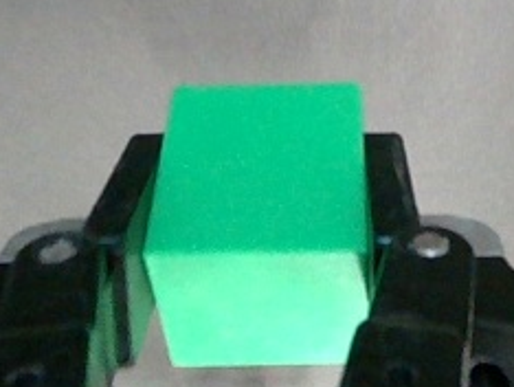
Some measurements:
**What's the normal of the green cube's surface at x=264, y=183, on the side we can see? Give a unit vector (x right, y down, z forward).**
x=-0.02, y=-0.56, z=-0.83

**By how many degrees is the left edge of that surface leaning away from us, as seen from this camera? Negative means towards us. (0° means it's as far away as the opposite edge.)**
1

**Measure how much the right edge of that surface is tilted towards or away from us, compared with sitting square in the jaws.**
Away from us by 3°

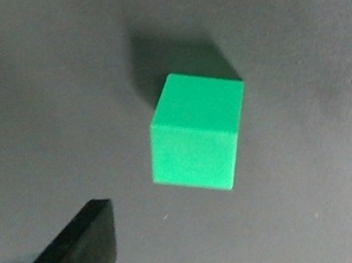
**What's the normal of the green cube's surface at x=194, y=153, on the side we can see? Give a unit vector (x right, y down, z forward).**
x=-0.18, y=0.64, z=-0.74

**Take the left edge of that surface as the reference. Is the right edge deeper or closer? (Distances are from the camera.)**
Closer

